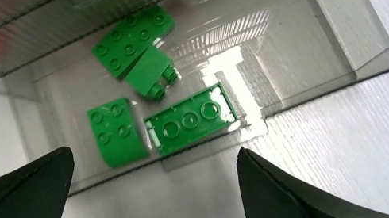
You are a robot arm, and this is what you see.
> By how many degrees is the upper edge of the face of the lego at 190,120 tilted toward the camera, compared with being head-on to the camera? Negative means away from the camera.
-5
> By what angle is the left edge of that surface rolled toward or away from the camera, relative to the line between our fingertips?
Away by 10 deg.
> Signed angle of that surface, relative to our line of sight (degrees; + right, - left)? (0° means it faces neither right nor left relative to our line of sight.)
-6
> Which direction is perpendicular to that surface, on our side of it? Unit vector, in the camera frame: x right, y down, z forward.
[-0.09, -0.13, -0.99]
